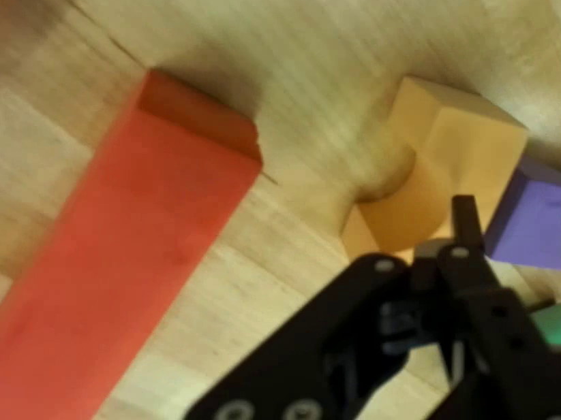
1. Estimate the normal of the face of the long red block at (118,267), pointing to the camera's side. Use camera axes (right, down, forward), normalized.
[0.12, 0.51, -0.85]
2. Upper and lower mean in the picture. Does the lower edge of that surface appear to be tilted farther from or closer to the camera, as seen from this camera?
farther
